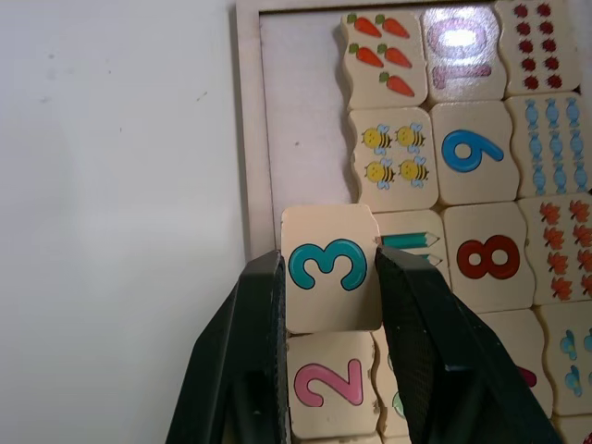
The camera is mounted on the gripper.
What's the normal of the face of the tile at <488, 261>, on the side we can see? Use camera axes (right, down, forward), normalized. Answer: x=0.04, y=-0.11, z=-0.99
